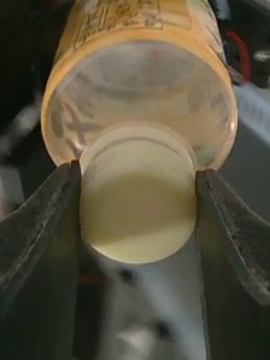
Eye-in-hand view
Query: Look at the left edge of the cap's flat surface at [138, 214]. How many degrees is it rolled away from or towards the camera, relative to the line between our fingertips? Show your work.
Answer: Normal (right, down, forward): x=0.01, y=0.52, z=-0.85
Line between the fingertips: x=1.00, y=0.01, z=-0.02
Result: towards by 2°
